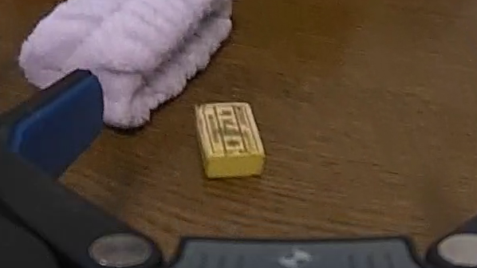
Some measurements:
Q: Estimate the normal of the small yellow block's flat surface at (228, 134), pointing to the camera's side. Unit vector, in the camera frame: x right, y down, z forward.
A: [0.04, -0.76, -0.65]
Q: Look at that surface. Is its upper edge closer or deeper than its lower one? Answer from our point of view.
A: deeper
